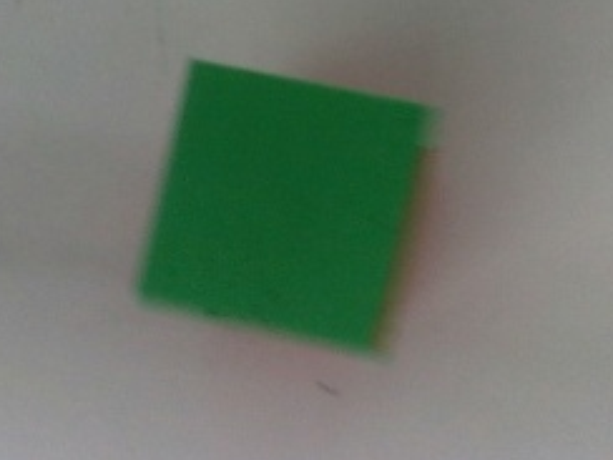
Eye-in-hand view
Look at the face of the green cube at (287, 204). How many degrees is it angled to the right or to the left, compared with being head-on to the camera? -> 1 degree left
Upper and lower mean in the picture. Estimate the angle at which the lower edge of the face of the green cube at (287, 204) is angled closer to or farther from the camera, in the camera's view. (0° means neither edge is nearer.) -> 4 degrees closer
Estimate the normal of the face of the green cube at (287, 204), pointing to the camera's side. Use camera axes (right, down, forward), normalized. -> (0.00, -0.04, -1.00)
